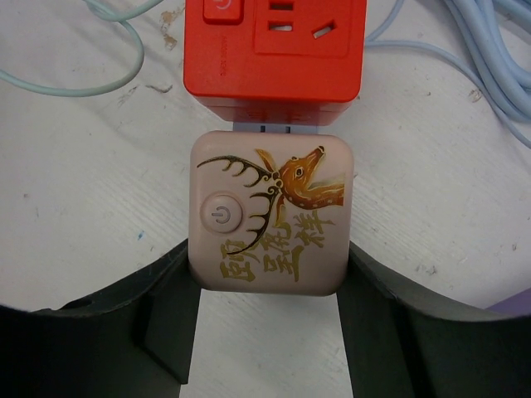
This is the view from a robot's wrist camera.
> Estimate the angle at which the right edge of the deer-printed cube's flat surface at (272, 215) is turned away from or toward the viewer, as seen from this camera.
toward the viewer by 3 deg
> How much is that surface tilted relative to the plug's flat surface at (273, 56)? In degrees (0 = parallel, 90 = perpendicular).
2 deg
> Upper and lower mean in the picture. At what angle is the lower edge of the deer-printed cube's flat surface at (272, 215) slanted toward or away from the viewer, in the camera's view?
away from the viewer by 7 deg
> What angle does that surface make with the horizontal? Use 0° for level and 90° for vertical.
1 deg
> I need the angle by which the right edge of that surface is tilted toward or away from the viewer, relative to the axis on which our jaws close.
toward the viewer by 2 deg
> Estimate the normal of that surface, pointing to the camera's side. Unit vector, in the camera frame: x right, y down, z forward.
(-0.07, 0.08, -0.99)
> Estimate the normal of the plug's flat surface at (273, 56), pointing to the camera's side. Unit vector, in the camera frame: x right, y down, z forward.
(-0.08, 0.11, -0.99)
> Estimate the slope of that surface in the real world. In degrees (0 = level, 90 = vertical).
2 deg
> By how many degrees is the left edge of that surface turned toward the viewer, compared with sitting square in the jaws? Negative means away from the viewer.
-3
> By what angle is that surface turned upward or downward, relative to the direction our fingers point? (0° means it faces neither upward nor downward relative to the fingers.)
upward by 43 deg
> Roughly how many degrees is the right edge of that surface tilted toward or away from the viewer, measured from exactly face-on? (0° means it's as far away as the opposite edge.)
toward the viewer by 3 deg
